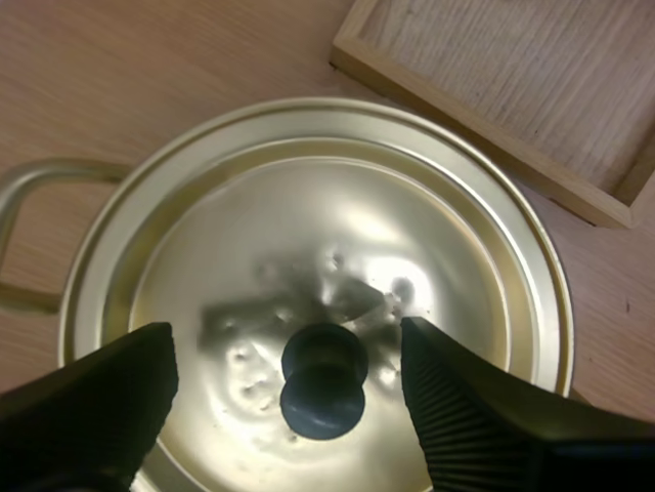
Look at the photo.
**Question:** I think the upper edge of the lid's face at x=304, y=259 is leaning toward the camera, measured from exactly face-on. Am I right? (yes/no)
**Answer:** yes

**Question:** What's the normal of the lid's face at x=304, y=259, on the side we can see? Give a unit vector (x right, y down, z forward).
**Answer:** (0.02, 0.12, -0.99)

